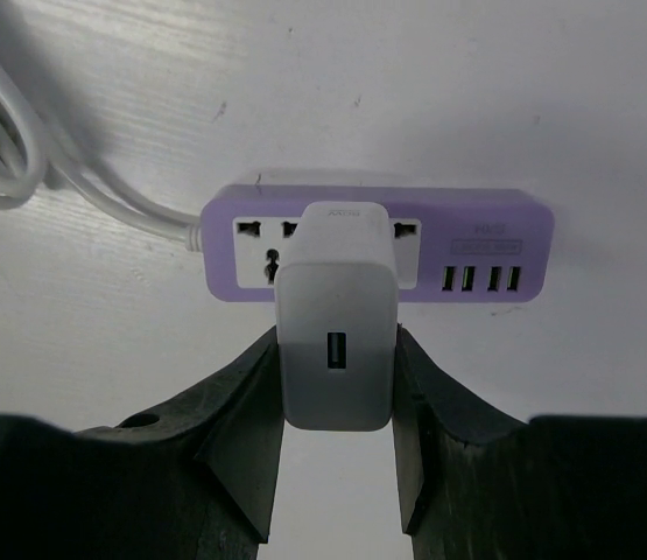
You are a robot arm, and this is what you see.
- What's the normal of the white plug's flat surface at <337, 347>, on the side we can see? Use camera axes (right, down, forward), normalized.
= [-0.07, 0.40, -0.91]
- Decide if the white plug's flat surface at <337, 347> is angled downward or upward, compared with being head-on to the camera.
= down
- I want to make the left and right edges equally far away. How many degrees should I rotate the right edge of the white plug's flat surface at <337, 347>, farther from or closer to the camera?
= turn it farther from the camera by 3°
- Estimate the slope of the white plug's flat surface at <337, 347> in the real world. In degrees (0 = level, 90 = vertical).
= 3°
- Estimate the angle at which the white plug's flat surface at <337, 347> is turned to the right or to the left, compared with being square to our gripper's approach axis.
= 0°
